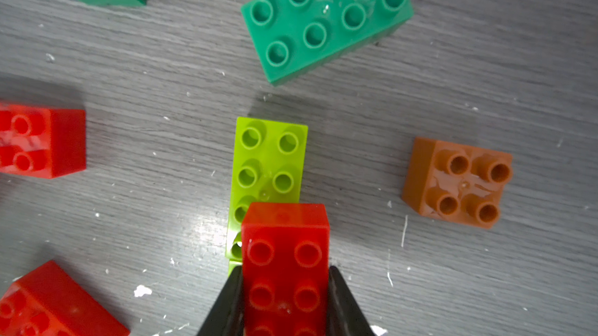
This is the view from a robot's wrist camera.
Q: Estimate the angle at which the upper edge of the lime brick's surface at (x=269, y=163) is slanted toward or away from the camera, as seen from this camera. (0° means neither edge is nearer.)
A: 7 deg toward the camera
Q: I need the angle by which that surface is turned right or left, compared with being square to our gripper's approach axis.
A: 3 deg left
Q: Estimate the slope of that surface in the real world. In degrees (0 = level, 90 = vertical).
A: 5 deg
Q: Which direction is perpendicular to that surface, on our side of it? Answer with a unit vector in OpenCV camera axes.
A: x=0.00, y=0.14, z=-0.99
